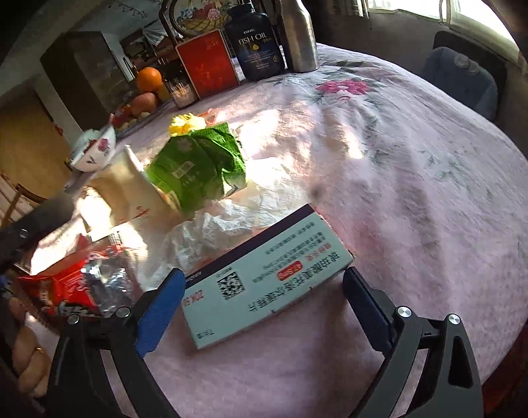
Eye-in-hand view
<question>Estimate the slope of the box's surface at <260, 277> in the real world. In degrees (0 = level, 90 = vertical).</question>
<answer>7°.</answer>
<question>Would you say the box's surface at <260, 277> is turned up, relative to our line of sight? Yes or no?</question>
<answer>Yes.</answer>
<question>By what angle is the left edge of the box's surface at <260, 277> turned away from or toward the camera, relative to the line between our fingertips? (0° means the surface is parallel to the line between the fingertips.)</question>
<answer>14° away.</answer>
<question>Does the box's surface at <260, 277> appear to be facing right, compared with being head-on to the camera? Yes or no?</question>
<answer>No.</answer>
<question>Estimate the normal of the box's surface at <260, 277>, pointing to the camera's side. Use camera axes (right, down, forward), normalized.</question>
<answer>[-0.24, -0.49, -0.84]</answer>
